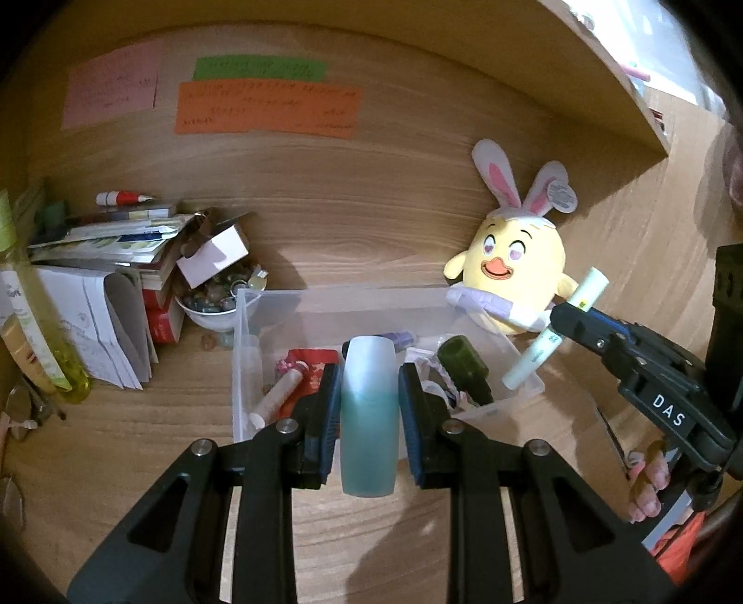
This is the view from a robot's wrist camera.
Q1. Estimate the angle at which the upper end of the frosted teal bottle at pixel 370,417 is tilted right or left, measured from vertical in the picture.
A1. 0 degrees.

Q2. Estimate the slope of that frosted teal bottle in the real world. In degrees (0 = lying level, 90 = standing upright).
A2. 22 degrees.

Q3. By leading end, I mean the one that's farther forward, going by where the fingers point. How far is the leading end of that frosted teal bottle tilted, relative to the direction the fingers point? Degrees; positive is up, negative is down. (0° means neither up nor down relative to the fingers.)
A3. 43

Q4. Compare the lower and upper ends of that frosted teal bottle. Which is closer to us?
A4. The lower end.

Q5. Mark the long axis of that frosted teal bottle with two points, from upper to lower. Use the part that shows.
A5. 370,336 and 370,497

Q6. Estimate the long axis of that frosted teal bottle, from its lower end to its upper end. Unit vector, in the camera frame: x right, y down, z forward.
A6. [0.00, -0.85, 0.52]

